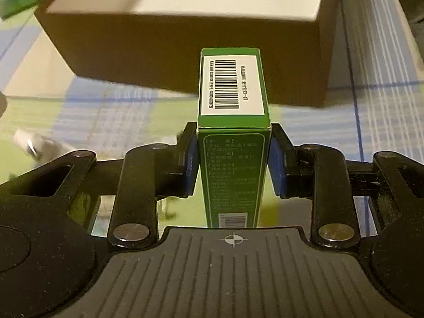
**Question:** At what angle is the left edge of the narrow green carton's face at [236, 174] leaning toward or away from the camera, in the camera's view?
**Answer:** 0°

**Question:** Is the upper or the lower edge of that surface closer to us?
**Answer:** Upper

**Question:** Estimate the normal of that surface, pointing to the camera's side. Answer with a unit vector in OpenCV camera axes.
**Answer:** [-0.05, 0.79, -0.61]

